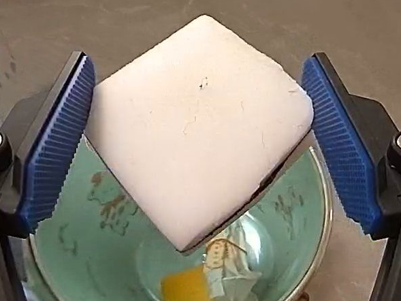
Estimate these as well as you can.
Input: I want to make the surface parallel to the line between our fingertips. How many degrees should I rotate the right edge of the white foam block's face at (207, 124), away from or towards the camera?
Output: turn it away from the camera by 3 degrees
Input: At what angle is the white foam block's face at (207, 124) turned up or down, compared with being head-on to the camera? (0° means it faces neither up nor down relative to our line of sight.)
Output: up by 27 degrees
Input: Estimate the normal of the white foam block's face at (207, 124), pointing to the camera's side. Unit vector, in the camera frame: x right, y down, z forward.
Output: (-0.04, -0.40, -0.92)
